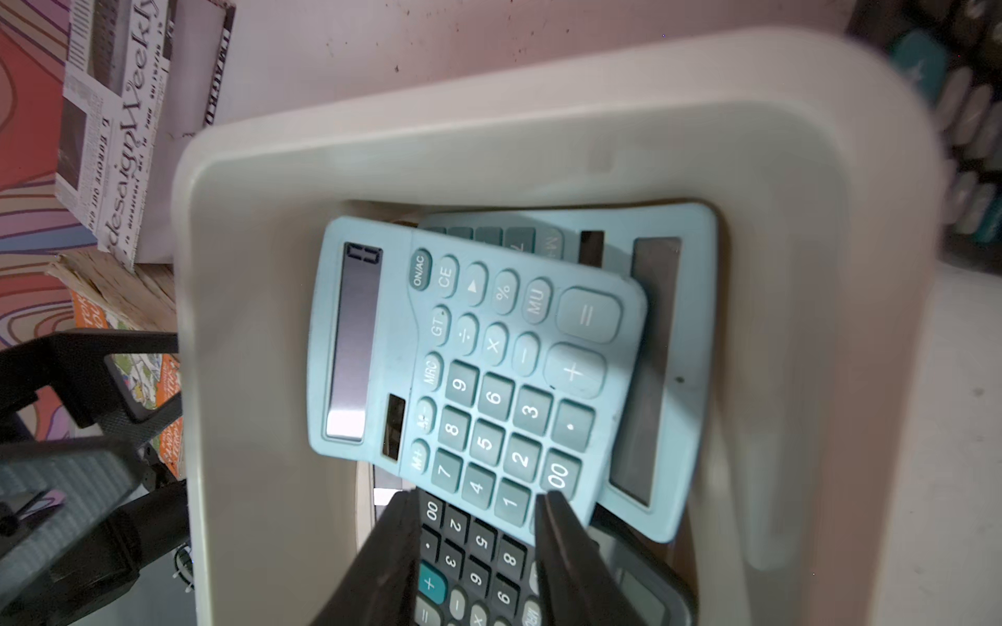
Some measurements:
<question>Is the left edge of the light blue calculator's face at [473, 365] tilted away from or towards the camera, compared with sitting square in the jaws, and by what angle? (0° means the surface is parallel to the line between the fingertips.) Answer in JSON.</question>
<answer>{"direction": "away", "degrees": 25}</answer>
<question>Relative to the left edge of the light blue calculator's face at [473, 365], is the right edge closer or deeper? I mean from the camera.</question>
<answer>Closer</answer>
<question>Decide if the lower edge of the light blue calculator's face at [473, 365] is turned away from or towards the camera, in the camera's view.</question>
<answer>Away</answer>
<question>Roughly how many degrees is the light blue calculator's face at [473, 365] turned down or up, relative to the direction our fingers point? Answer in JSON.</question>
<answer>{"direction": "up", "degrees": 20}</answer>
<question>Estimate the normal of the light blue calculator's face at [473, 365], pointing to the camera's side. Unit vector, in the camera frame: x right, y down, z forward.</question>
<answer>x=-0.38, y=0.10, z=-0.92</answer>
